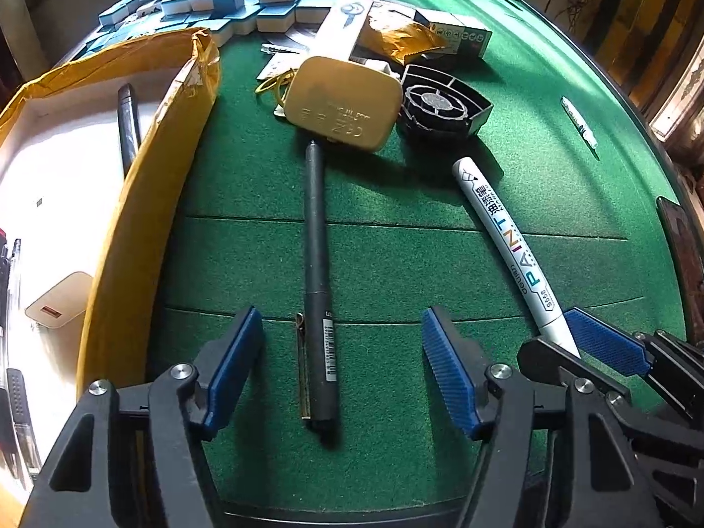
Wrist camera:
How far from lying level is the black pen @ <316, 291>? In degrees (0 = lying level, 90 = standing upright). 1°
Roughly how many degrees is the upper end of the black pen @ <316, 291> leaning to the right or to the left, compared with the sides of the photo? 1° to the left
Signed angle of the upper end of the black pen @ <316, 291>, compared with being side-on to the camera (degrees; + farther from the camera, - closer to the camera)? 24
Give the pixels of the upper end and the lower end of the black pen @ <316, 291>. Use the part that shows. <315, 139> and <320, 441>
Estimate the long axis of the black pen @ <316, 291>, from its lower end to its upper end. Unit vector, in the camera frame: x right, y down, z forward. x=-0.06, y=-0.91, z=0.40
